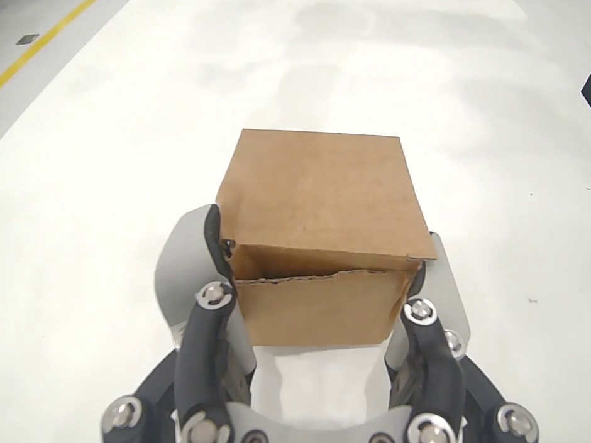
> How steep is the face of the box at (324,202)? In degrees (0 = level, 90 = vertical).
12°
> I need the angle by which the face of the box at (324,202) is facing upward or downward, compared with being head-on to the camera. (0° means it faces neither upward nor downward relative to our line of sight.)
50° up
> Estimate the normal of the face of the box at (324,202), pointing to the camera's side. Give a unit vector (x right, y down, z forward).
x=-0.02, y=-0.72, z=-0.70
